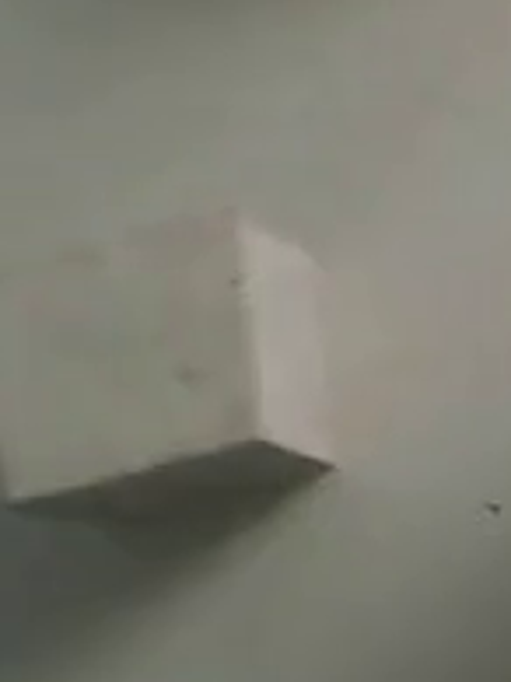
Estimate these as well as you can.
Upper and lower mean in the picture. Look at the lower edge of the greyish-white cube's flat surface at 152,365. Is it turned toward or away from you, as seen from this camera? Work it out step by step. Normal (right, down, forward): [-0.32, -0.19, -0.93]
Result: toward me
